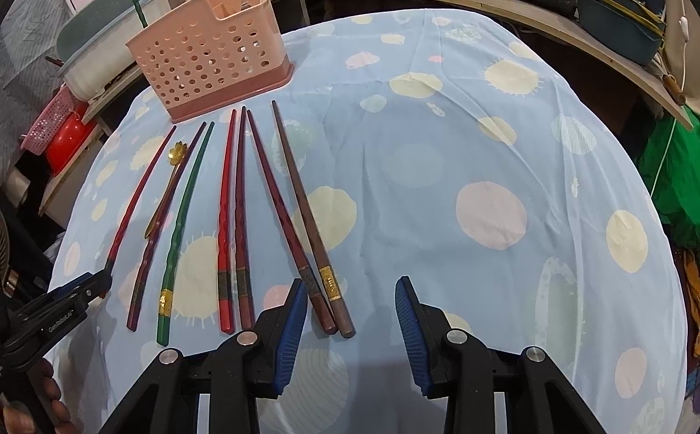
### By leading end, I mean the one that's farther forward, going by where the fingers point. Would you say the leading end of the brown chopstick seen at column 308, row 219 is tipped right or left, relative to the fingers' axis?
Left.

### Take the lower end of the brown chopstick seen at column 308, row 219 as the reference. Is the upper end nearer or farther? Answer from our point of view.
Farther.

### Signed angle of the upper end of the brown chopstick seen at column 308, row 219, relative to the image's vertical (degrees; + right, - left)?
-18

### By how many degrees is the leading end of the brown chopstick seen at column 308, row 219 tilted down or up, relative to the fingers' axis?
38 degrees up.

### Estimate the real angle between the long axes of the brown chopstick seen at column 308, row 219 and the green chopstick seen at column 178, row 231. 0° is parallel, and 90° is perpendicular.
11 degrees.

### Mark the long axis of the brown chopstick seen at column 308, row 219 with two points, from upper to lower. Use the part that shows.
column 273, row 100 and column 349, row 337

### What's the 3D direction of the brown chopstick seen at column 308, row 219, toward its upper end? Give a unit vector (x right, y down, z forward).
[-0.33, -0.75, 0.57]

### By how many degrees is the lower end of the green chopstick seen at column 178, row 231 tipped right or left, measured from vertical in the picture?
13 degrees left.

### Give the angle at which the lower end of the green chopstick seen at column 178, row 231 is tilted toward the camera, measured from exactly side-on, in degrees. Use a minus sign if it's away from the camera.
38

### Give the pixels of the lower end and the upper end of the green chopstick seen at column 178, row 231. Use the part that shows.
column 162, row 345 and column 213, row 122

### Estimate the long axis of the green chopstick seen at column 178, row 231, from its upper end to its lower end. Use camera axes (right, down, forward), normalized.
[0.15, 0.80, -0.59]

